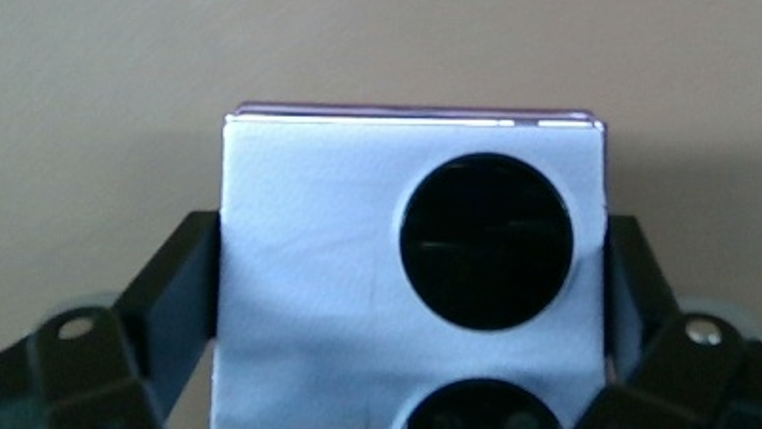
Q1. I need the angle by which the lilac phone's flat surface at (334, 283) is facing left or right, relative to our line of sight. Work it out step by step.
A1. Normal (right, down, forward): [-0.13, 0.18, -0.98]
Result: Left by 11 deg.

